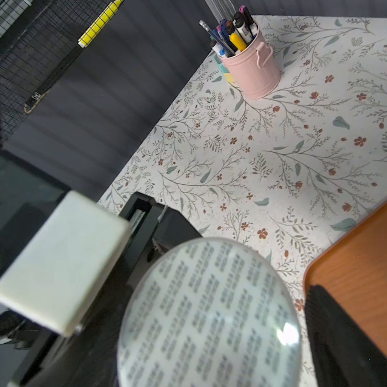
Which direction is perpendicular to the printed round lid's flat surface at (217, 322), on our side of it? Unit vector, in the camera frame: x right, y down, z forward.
(-0.04, -0.39, -0.92)
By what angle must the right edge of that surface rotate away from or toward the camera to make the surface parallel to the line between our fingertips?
turn it toward the camera by 4 degrees
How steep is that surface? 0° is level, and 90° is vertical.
36 degrees
